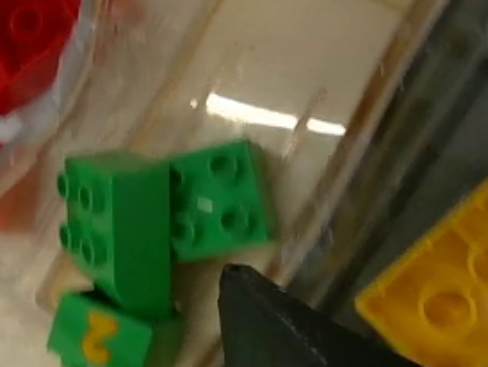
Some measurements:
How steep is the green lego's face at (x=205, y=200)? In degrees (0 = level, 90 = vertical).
5 deg

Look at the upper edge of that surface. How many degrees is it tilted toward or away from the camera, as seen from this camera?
away by 5 deg

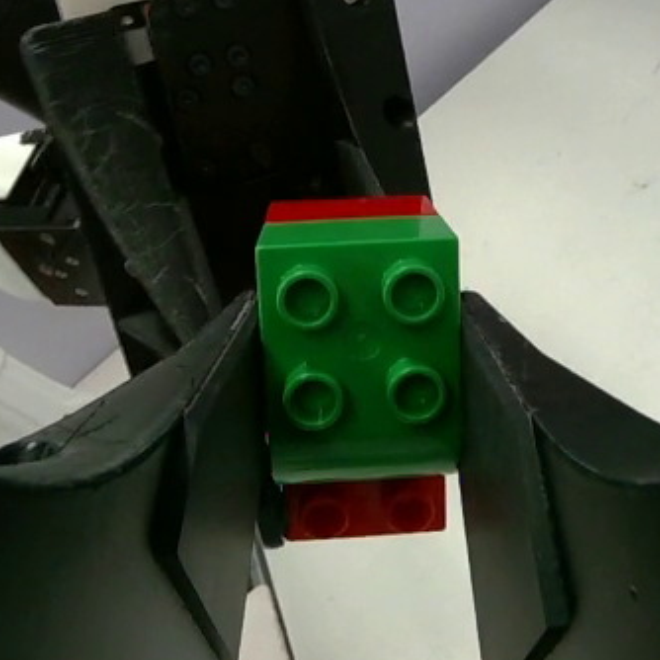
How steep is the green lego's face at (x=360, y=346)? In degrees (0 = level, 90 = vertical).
59 deg

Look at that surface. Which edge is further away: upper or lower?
lower

